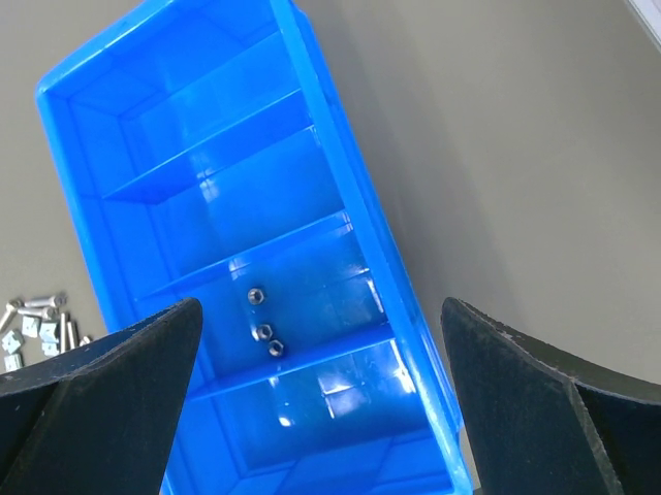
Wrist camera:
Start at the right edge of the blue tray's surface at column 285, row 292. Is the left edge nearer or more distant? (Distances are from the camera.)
More distant
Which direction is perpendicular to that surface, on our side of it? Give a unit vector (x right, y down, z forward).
(-0.30, 0.03, -0.95)
